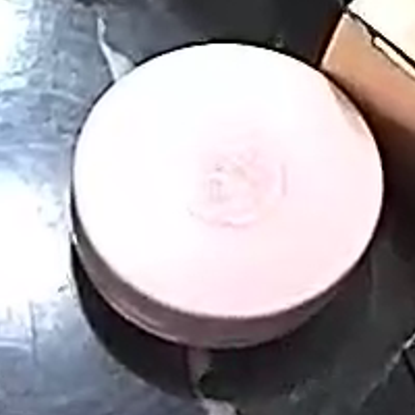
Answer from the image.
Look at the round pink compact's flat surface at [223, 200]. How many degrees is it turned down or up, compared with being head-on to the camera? 22° up.
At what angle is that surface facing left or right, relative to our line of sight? 5° right.
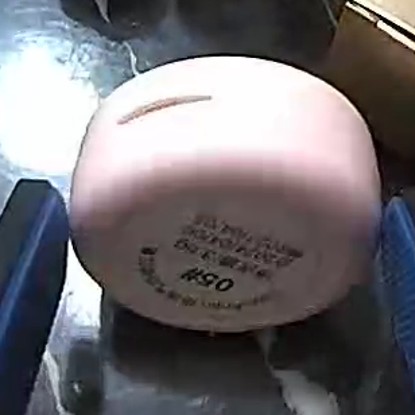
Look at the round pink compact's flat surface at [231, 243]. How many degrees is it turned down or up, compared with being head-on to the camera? 54° down.
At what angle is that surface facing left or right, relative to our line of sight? 0°.
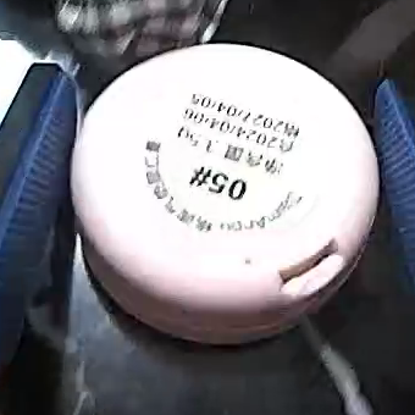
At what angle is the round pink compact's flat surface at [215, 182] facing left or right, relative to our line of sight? 3° right.
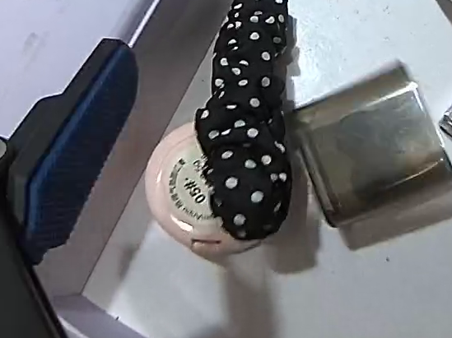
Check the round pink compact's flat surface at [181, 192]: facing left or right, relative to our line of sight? Left.
